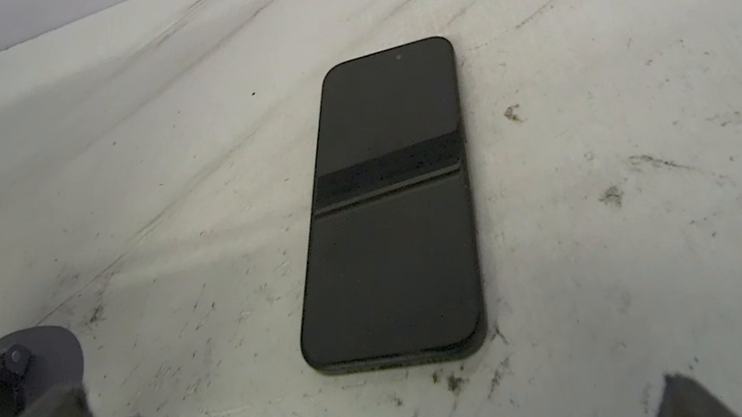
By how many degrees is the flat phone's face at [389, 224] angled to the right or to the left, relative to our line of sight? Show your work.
Normal (right, down, forward): x=-0.36, y=-0.50, z=-0.79
Result: to the left by 23°
